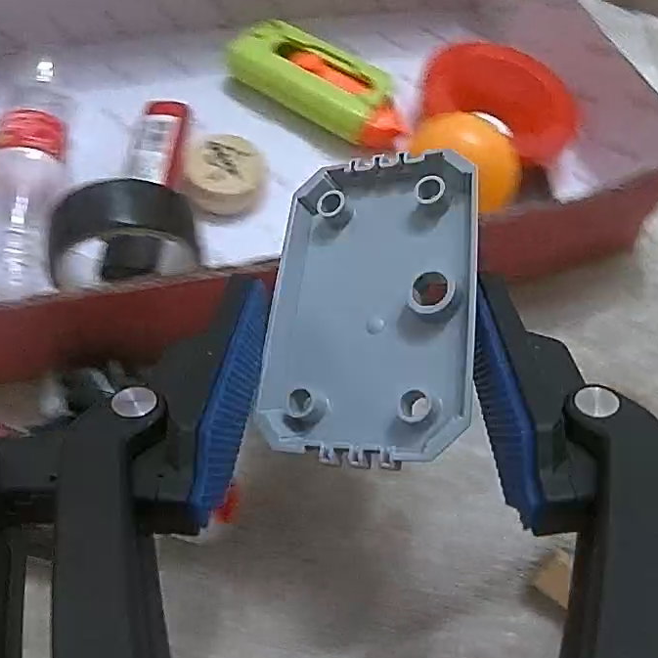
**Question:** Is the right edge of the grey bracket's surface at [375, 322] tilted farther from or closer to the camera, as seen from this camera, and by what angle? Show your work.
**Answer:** Normal (right, down, forward): x=-0.34, y=-0.31, z=-0.89
Result: closer by 17 deg

